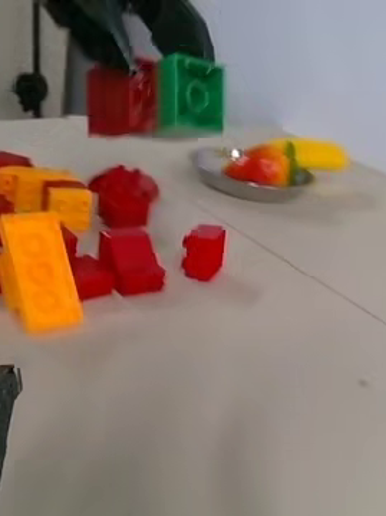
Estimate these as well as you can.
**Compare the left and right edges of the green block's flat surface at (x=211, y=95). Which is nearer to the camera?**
left

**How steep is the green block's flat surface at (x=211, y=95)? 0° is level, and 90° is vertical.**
68 deg

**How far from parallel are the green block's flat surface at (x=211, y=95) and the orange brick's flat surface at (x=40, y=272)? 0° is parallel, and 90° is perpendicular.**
20 deg

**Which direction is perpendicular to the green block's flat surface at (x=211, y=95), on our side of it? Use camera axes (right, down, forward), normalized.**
x=0.51, y=0.03, z=-0.86

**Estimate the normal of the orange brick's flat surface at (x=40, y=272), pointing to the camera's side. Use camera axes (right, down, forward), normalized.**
x=0.54, y=-0.30, z=-0.79

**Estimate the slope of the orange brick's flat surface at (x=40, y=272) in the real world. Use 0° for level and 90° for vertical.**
50 deg

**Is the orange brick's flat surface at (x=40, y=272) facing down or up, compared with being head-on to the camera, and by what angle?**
up by 17 deg

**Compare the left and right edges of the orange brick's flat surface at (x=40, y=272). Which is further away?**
right

